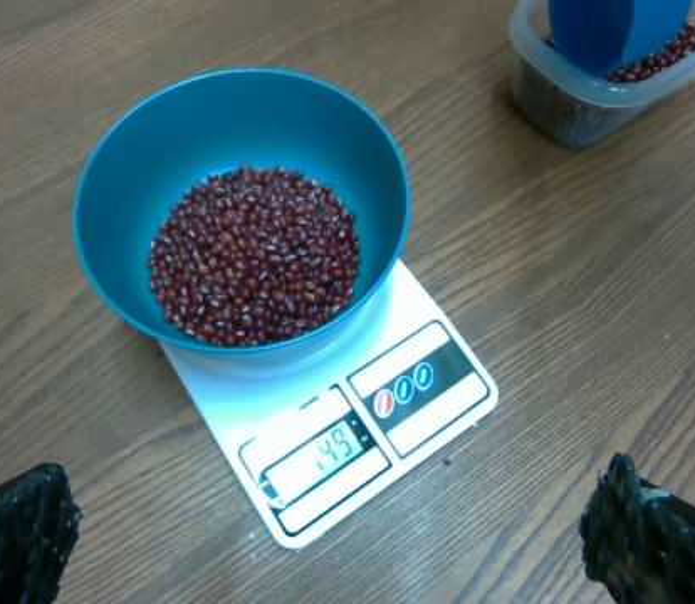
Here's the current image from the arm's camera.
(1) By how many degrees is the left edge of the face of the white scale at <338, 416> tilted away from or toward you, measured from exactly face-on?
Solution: 3 deg toward me.
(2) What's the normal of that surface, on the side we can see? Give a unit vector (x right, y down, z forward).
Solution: [0.07, -0.33, -0.94]
